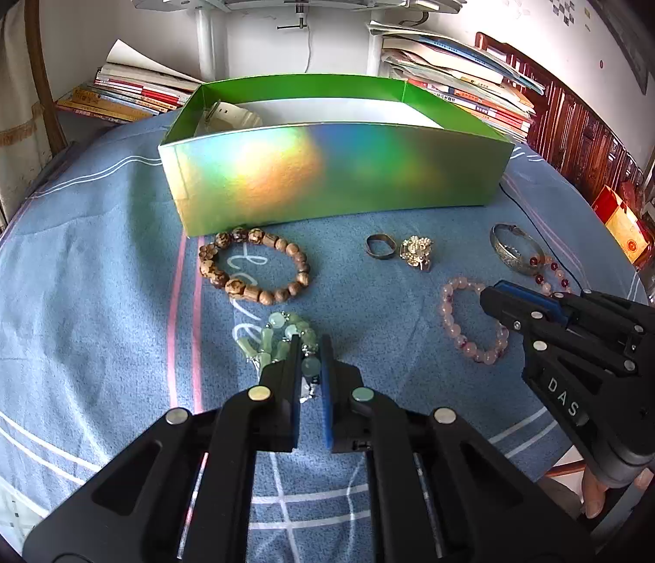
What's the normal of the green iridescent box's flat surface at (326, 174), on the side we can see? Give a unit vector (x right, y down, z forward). [0.27, 0.79, -0.55]
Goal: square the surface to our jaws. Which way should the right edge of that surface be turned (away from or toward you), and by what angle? turn it toward me by 13 deg
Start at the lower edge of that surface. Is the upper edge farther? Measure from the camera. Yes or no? no
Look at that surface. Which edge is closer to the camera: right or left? left
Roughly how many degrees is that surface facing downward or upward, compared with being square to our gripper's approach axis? down by 37 deg
